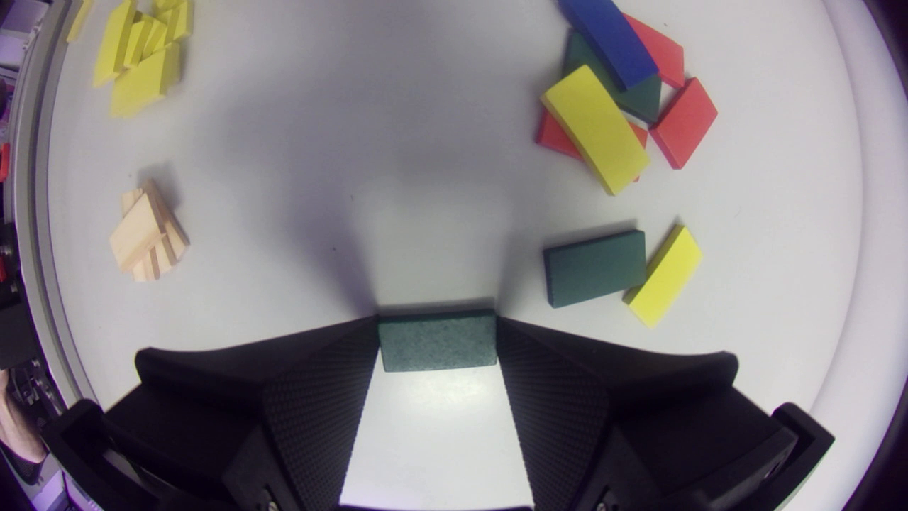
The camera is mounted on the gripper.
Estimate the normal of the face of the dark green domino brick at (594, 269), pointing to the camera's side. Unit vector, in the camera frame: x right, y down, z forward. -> [0.05, 0.22, -0.97]
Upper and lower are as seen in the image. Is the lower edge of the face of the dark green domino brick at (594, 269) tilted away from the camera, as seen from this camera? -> Yes.
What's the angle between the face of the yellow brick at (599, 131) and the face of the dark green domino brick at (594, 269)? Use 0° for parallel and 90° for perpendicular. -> 1 degree.
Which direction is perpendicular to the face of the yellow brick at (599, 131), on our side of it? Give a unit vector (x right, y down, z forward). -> [0.05, 0.23, -0.97]
